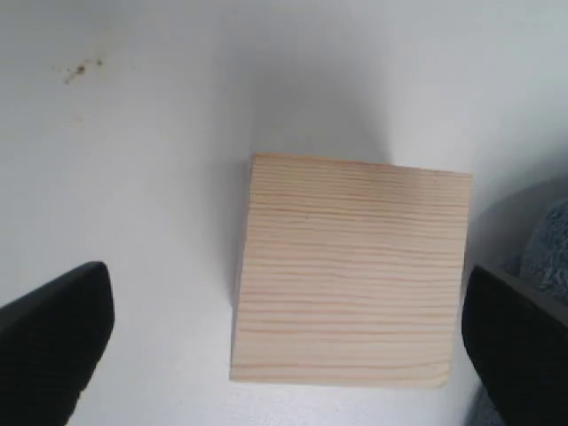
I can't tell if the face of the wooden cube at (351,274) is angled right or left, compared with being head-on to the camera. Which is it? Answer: Right
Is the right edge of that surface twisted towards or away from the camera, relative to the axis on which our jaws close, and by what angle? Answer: Away from the camera by 3°
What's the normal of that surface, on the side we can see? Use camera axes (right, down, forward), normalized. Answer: (0.08, 0.04, -1.00)
